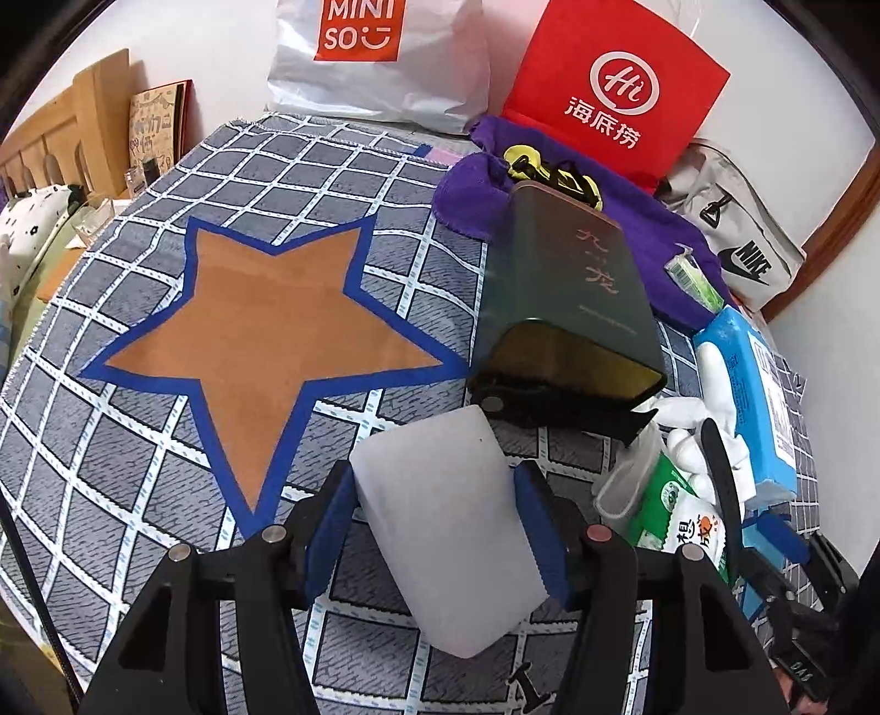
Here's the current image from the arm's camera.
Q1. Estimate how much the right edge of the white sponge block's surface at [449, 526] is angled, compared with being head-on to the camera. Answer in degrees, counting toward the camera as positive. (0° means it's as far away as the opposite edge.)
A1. -16

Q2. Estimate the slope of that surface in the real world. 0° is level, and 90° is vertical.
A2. 5°

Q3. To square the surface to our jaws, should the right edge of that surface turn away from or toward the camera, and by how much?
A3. turn it 13° toward the camera

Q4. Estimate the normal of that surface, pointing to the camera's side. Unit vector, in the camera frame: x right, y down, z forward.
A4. (0.25, -0.44, -0.86)

